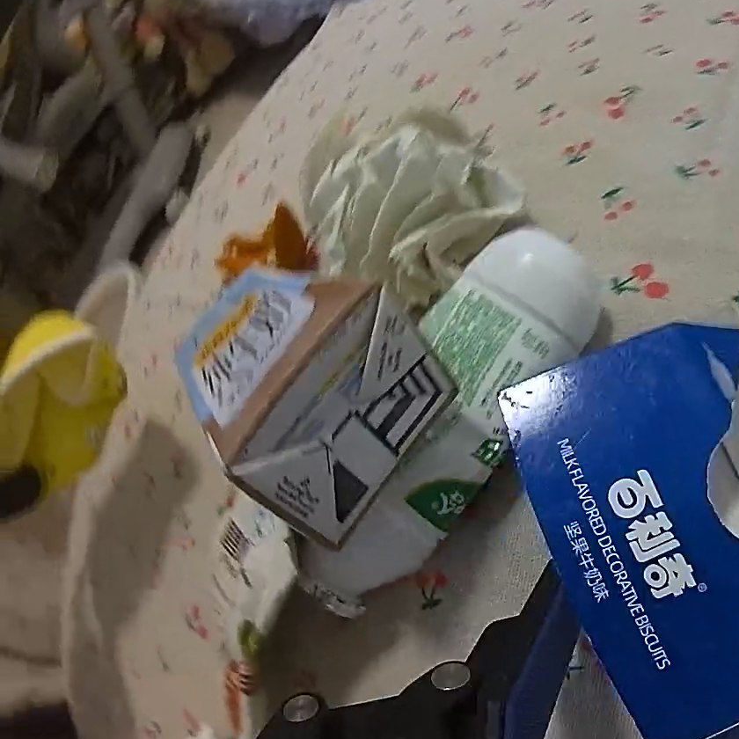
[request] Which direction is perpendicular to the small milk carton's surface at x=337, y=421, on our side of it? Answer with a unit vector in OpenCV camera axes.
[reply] [0.34, 0.28, -0.90]
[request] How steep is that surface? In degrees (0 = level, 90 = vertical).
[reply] 70 deg
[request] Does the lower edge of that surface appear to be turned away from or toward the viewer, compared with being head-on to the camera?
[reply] Away from the viewer
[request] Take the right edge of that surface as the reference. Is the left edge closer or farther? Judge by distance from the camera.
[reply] Closer
